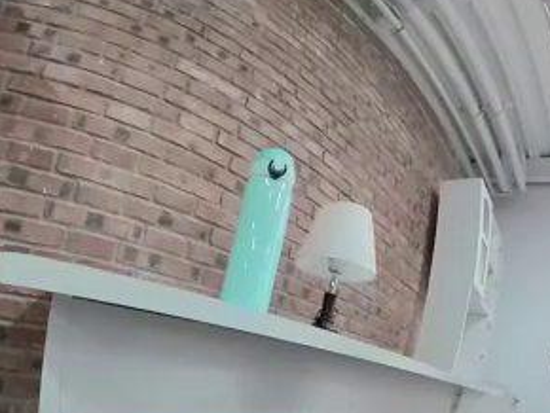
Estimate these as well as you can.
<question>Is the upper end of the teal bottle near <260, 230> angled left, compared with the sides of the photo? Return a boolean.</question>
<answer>false</answer>
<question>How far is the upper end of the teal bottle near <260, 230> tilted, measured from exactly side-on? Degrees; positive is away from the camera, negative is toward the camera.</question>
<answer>17</answer>
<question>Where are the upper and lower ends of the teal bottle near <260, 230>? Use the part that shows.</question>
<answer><277, 149> and <244, 306></answer>
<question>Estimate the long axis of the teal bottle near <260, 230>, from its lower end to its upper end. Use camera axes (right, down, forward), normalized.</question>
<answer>x=0.18, y=-0.91, z=0.36</answer>
